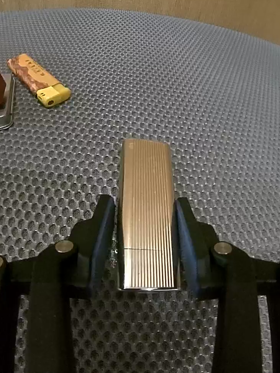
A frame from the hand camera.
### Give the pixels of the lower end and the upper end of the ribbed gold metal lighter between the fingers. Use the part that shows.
(147, 290) and (145, 138)

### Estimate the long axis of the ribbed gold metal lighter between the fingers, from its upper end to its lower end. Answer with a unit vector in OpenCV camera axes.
(0.00, 0.90, -0.44)

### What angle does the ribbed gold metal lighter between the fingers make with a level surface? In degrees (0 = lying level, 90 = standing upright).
0 degrees

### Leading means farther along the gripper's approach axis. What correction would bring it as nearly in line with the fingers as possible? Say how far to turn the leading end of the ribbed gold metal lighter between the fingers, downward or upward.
Turn it downward by 37 degrees

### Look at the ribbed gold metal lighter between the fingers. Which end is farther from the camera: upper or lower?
The upper end

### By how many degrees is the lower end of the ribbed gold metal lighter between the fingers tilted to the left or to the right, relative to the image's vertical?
To the right by 1 degree

